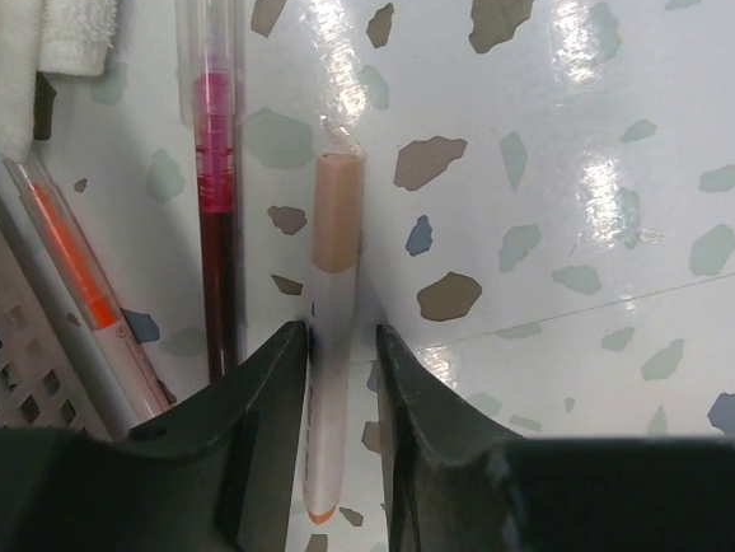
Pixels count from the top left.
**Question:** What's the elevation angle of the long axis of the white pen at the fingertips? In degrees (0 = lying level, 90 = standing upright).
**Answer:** 3°.

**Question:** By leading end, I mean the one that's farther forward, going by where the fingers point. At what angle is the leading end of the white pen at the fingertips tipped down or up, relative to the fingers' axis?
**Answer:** Up by 65°.

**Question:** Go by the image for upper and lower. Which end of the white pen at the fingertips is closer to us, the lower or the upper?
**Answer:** Upper.

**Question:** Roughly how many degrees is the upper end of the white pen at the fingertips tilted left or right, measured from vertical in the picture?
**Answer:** Right by 3°.

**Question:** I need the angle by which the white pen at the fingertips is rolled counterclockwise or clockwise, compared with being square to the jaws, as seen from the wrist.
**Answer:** Clockwise by 4°.

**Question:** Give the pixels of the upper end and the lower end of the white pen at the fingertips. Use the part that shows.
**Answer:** <340, 119> and <321, 523>

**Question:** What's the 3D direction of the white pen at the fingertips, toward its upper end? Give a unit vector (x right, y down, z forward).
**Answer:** x=0.07, y=-0.90, z=-0.44

